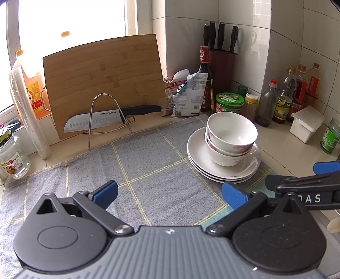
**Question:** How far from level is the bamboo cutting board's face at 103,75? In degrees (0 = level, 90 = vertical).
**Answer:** 71 deg

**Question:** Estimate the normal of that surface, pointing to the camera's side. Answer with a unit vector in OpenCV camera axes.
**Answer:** [0.46, 0.24, -0.85]

